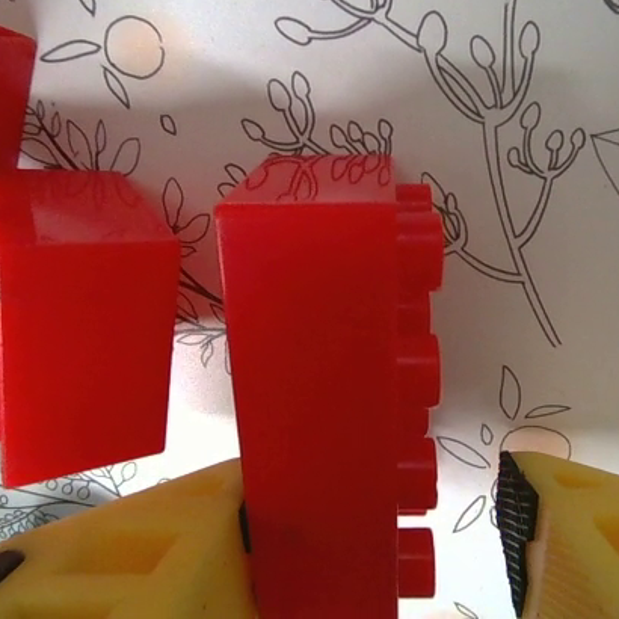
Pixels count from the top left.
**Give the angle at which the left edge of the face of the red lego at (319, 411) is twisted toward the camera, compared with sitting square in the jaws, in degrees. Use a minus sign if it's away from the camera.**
1

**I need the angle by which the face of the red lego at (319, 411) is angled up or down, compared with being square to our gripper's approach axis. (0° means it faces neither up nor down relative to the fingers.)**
Up by 5 degrees.

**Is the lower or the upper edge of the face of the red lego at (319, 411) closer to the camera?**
The upper edge.

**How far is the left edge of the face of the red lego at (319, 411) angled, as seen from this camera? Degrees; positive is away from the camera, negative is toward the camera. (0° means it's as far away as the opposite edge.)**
4

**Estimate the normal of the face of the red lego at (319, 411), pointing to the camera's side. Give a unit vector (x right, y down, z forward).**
x=-0.08, y=0.43, z=-0.90

